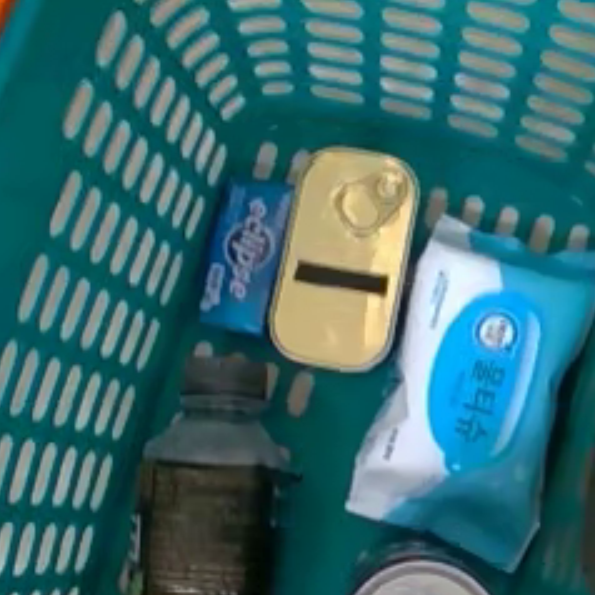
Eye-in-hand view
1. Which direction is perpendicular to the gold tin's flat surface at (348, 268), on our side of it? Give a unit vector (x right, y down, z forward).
[-0.08, -0.18, -0.98]
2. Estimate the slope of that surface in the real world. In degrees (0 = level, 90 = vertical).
1 deg
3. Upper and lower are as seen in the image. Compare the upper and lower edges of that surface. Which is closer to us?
the lower edge
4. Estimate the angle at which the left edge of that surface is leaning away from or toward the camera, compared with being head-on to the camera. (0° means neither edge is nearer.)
away from the camera by 2 deg
